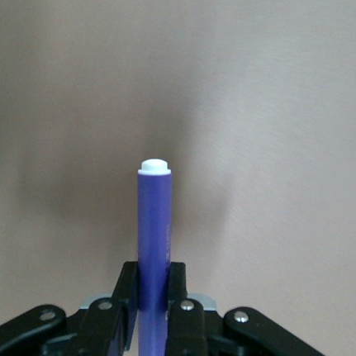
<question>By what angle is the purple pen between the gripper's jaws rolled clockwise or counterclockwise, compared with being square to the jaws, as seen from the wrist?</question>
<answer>CW by 3°</answer>
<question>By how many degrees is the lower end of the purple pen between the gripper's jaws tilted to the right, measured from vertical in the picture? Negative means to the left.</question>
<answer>-1</answer>
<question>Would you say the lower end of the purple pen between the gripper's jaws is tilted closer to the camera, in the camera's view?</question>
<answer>no</answer>
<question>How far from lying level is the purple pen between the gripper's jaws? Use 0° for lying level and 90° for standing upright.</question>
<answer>2°</answer>
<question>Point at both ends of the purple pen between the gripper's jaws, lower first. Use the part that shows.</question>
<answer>(150, 355) and (155, 158)</answer>
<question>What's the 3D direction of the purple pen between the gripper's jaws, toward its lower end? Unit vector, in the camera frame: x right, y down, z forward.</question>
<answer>(-0.03, 0.98, 0.17)</answer>
